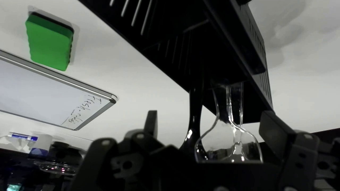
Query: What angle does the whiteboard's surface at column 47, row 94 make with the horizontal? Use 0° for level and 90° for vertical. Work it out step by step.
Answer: Normal (right, down, forward): x=-0.11, y=0.87, z=-0.48
Up: x=-0.10, y=0.87, z=-0.48
Result: 1°
